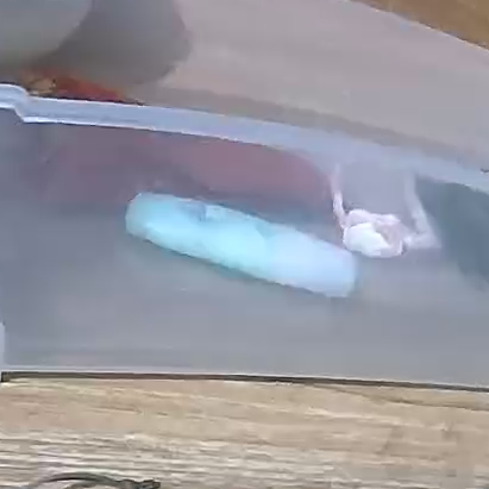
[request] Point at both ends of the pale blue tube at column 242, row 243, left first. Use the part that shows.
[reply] column 128, row 207 and column 355, row 283
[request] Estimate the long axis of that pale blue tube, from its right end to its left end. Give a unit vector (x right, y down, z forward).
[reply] x=-0.79, y=-0.26, z=-0.55
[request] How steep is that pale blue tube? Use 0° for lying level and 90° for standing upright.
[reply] 15 degrees
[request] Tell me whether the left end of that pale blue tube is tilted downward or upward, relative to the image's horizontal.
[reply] up
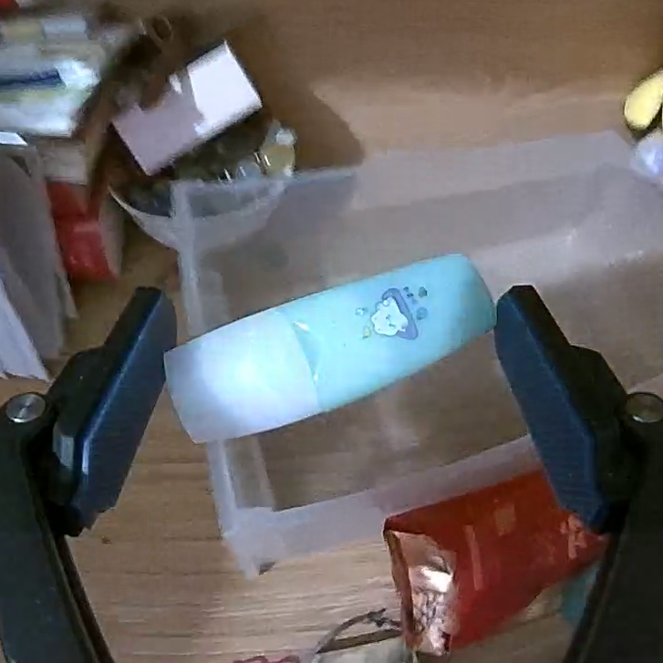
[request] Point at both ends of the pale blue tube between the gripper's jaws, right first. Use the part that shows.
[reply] column 487, row 285 and column 173, row 404
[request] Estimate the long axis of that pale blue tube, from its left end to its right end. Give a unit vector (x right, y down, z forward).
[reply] x=0.92, y=-0.35, z=0.19
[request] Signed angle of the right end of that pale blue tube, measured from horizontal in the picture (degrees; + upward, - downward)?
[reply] 21
